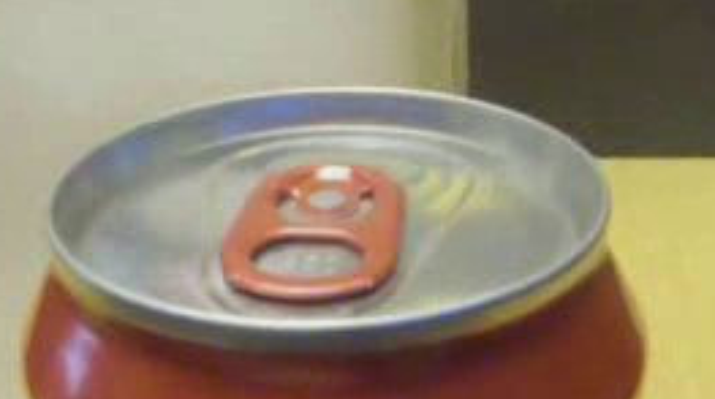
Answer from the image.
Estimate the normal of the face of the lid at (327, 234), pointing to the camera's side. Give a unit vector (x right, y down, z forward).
x=-0.02, y=-0.85, z=-0.53
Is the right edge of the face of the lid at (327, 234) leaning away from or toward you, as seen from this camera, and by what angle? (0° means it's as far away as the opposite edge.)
Toward me by 4°.
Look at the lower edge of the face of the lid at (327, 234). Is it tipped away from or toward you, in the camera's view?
Toward me.
